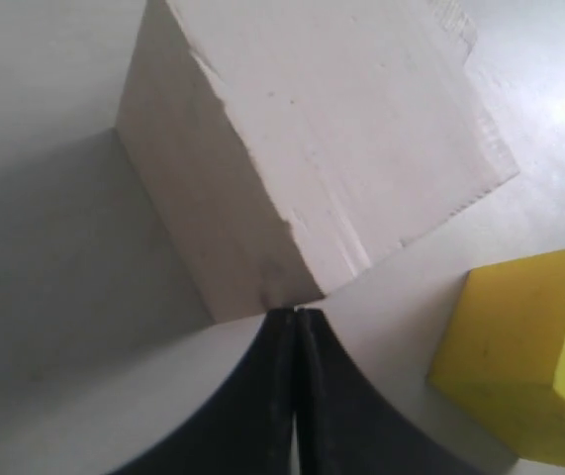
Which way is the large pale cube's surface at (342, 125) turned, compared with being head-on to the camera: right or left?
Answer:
right
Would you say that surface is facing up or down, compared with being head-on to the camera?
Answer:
up
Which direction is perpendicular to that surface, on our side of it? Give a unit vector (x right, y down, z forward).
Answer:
[0.42, -0.24, -0.88]
